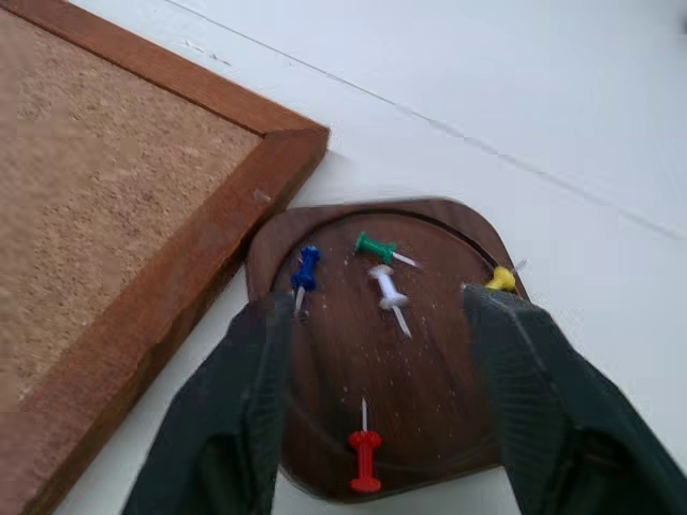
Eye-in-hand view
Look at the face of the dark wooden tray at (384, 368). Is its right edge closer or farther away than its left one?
farther away
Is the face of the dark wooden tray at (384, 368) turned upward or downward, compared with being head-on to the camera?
upward
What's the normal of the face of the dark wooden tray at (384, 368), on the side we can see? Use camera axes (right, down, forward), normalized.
(0.16, -0.52, -0.84)
